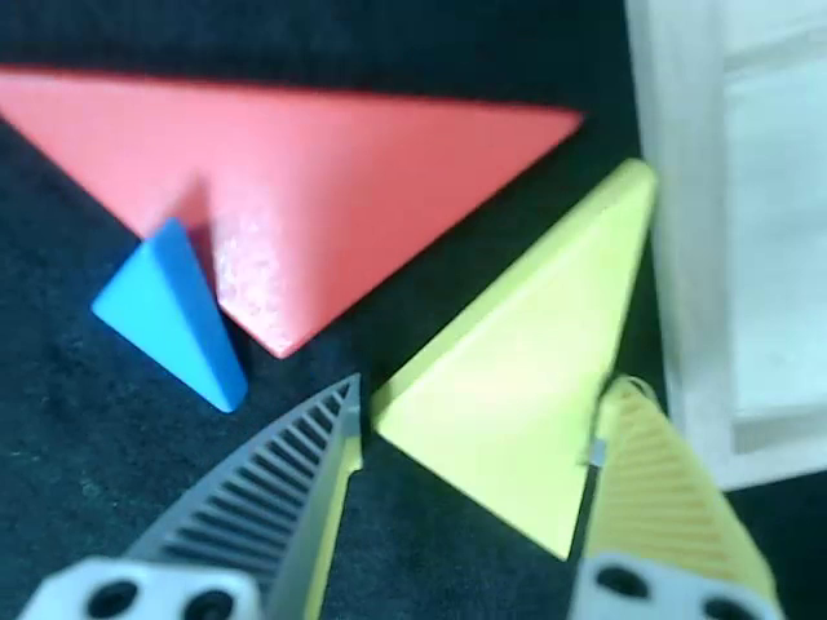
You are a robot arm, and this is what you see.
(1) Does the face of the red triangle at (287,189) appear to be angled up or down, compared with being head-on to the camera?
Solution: Down
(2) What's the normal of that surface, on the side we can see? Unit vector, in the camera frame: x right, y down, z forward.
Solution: [0.02, 0.46, -0.89]
